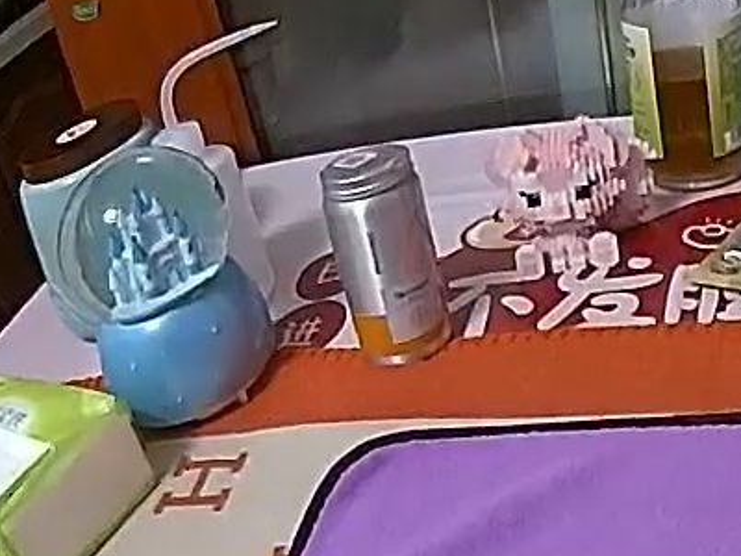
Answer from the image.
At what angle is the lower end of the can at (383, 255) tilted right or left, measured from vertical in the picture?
Right by 14°

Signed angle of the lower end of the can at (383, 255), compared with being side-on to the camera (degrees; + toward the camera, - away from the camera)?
-19

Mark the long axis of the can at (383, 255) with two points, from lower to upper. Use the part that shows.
(412, 362) and (357, 147)

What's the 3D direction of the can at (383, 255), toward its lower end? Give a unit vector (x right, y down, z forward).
[0.27, 0.90, 0.34]

